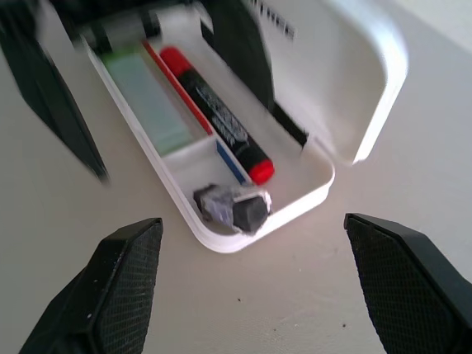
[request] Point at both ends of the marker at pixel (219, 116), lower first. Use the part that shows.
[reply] (267, 180) and (166, 46)
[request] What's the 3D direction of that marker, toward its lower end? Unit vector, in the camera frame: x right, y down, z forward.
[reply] [0.53, 0.74, -0.41]
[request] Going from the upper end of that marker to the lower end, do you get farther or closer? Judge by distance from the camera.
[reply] Closer
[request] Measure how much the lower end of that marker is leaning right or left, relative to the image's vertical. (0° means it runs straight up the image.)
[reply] Right by 37°
